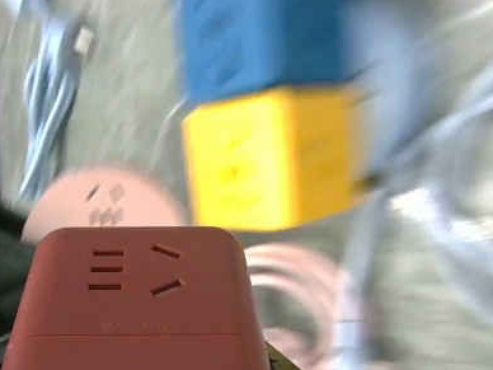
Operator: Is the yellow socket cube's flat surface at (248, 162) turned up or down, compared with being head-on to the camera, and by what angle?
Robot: 9 deg down
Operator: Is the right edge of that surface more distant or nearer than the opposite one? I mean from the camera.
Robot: nearer
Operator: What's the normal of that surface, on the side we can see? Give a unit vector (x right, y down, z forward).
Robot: x=-0.66, y=0.15, z=-0.74
